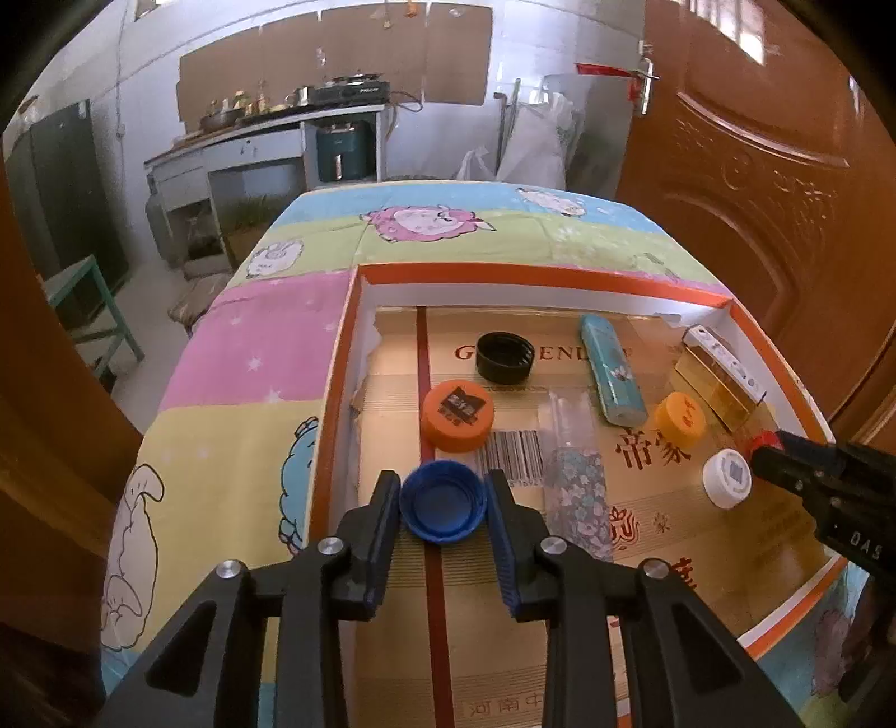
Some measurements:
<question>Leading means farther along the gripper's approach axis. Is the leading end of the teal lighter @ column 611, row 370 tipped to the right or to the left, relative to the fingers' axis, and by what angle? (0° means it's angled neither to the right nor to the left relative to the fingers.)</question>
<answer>right by 7 deg</answer>
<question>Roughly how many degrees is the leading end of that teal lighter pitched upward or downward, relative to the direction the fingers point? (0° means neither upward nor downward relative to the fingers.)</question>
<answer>up by 31 deg</answer>
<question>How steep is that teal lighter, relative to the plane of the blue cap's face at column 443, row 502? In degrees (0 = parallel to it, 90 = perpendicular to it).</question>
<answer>31 deg</answer>
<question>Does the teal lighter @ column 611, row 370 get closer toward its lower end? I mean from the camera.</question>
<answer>yes</answer>
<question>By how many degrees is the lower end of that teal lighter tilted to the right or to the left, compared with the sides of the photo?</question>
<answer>right by 19 deg</answer>
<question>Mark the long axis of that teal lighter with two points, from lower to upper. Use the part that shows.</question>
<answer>column 629, row 429 and column 590, row 312</answer>
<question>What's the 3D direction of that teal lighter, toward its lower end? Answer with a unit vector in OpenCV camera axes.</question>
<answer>(-0.10, 0.66, -0.74)</answer>
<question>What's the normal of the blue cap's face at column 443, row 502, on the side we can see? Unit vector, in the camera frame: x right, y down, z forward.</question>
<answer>(-0.04, -0.30, -0.95)</answer>
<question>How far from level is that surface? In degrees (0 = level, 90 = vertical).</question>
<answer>29 deg</answer>
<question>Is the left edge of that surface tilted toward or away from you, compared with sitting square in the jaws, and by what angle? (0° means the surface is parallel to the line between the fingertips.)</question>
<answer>away by 4 deg</answer>
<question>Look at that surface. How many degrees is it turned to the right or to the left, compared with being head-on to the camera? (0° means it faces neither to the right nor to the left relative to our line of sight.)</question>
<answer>left by 3 deg</answer>
